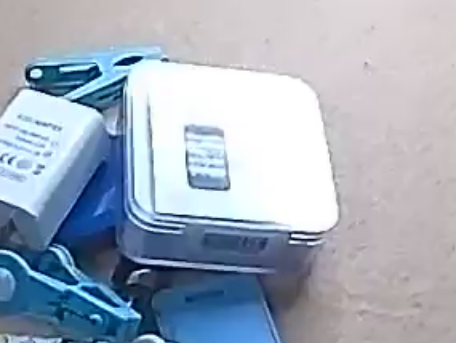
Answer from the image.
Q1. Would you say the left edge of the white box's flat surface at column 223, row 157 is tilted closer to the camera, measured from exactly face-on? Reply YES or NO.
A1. YES

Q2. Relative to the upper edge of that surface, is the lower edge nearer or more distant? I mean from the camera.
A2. nearer

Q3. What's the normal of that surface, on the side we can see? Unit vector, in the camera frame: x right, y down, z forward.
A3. (0.21, -0.60, -0.77)

